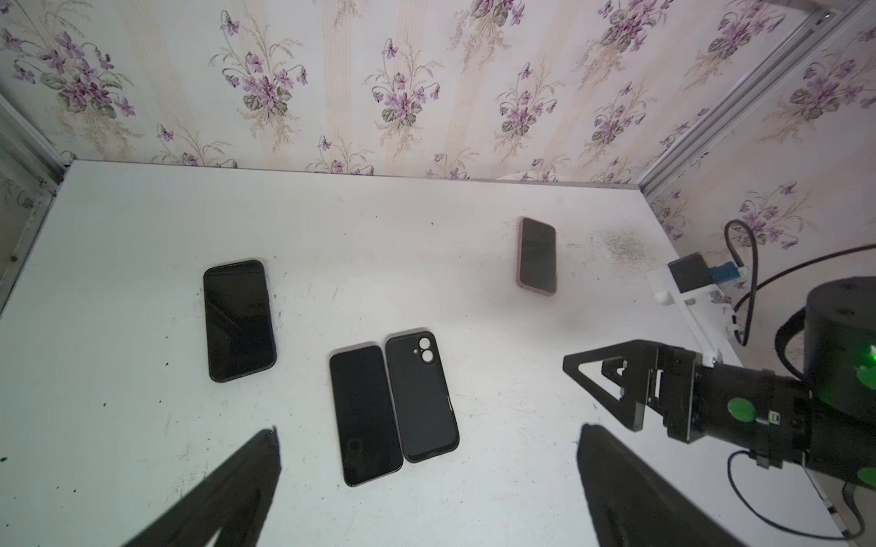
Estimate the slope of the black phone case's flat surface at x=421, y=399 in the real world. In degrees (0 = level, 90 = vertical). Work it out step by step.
Normal (right, down, forward): [0.27, -0.49, -0.83]
Up: [0.24, -0.48, -0.84]
Result: 2°
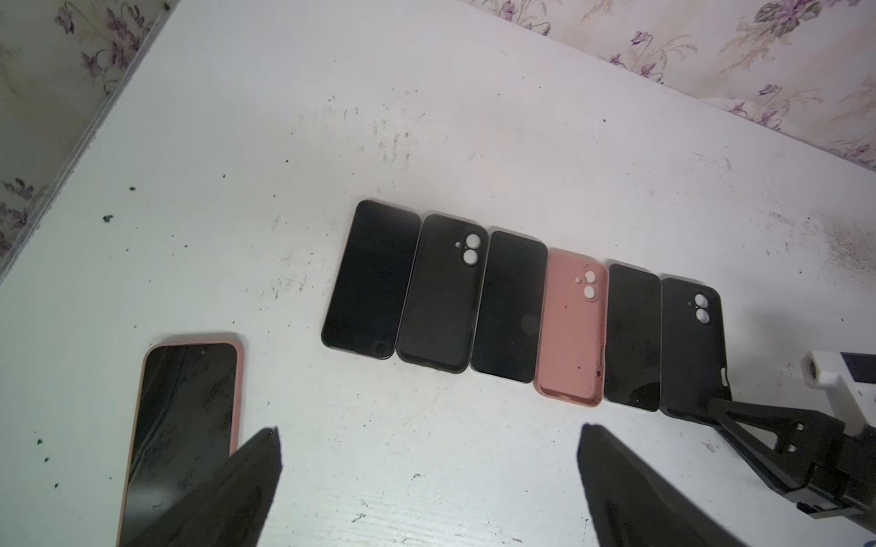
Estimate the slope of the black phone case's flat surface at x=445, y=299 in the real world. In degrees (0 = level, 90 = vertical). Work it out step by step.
Normal (right, down, forward): [0.19, -0.24, -0.95]
Up: [0.20, -0.25, -0.95]
Result: 1°
